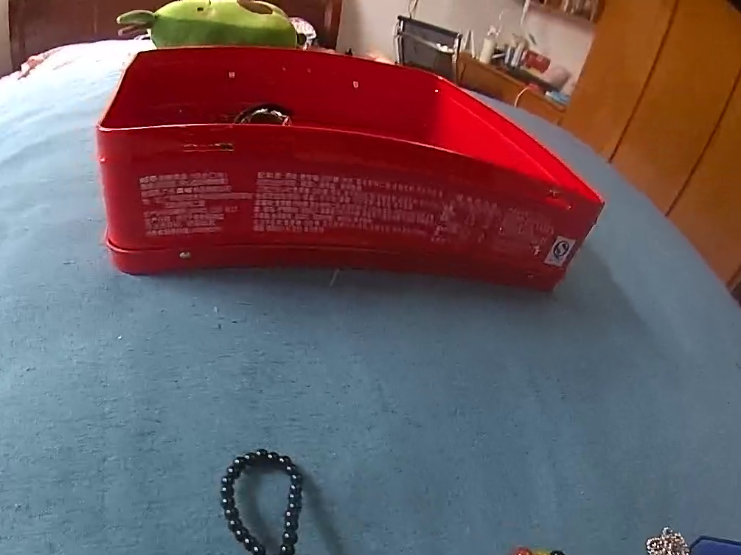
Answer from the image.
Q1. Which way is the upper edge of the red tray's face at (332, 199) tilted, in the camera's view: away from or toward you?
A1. Toward.

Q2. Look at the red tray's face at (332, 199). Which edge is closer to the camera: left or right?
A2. Left.

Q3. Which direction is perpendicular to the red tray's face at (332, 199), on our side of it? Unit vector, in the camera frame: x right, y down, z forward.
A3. [0.29, 0.60, -0.74]

